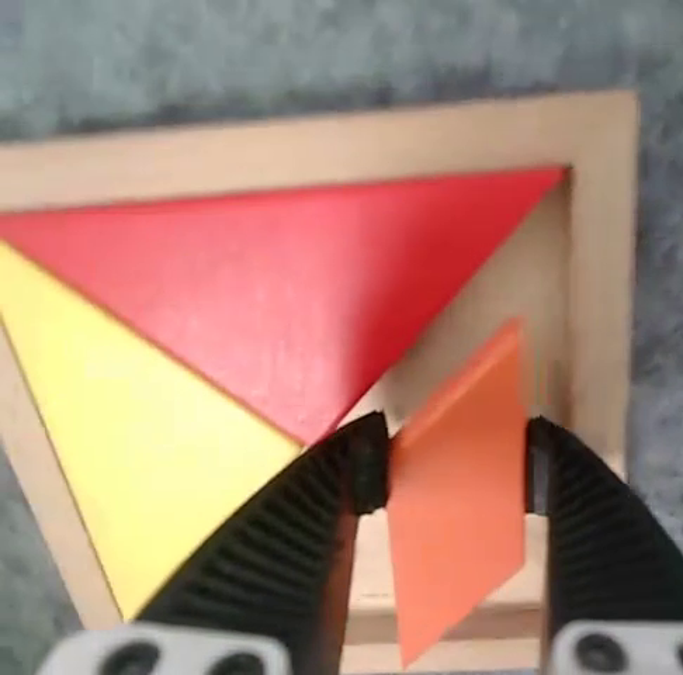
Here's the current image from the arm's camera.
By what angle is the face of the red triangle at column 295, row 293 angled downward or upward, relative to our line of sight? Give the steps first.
Normal (right, down, forward): (-0.24, 0.38, -0.89)
Result: 20° downward.
